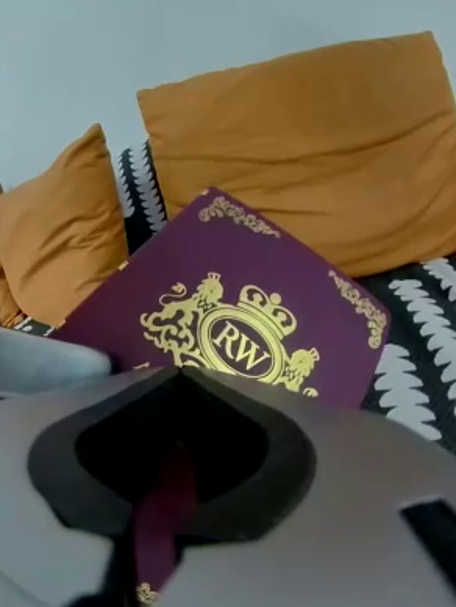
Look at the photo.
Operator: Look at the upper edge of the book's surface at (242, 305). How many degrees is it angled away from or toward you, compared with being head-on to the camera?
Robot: Away from me by 14°
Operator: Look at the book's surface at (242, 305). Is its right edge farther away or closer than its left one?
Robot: Farther away
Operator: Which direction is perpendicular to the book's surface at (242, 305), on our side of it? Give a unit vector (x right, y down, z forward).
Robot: [0.18, -0.24, -0.95]
